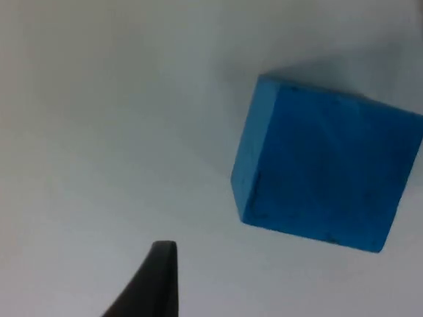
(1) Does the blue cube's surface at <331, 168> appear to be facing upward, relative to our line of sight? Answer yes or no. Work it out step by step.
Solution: Normal (right, down, forward): (0.02, 0.20, -0.98)
Result: No.
